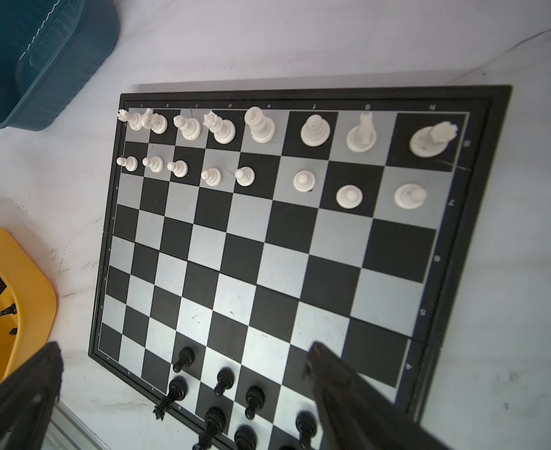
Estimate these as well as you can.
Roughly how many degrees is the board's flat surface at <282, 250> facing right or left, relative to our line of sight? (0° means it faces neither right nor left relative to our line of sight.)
8 degrees left.
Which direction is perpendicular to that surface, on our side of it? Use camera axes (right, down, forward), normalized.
[-0.16, 0.05, -0.99]
